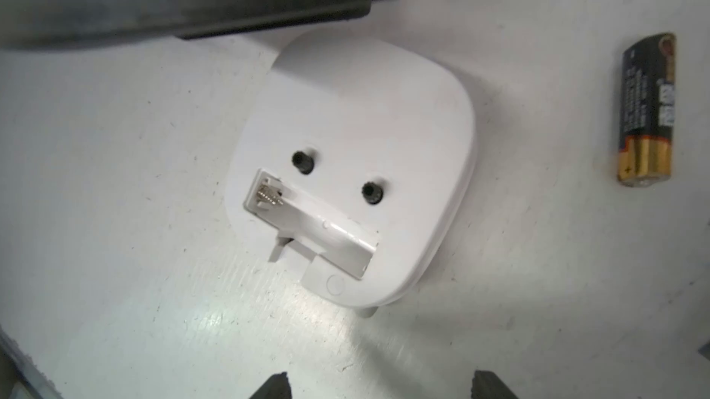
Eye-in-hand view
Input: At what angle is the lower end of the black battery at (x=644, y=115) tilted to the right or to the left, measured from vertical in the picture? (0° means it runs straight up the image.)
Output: left by 2°
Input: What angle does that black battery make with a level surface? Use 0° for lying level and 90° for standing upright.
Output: 4°
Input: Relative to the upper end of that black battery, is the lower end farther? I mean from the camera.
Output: no
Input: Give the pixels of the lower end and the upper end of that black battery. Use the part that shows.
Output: (x=642, y=186) and (x=647, y=36)
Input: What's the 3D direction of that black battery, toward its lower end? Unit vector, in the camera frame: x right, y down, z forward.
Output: x=-0.13, y=0.97, z=-0.22
